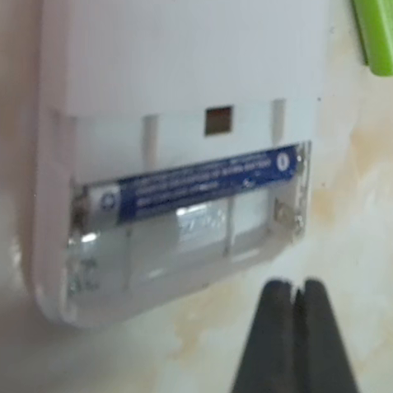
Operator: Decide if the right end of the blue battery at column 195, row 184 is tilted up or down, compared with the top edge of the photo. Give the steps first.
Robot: Ends: right column 303, row 158; left column 76, row 213
Result: Up.
